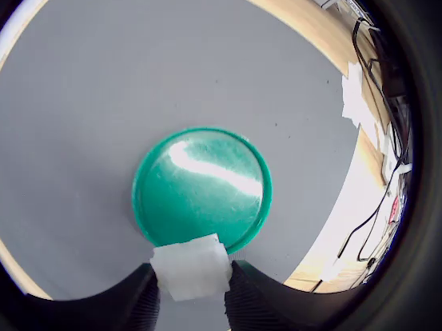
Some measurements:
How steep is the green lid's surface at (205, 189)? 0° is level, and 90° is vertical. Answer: 1 degree.
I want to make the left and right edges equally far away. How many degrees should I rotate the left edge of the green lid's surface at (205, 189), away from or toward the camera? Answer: Turn it away from the camera by 6 degrees.
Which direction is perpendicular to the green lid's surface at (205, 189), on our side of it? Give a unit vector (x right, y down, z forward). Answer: [0.18, 0.04, -0.98]
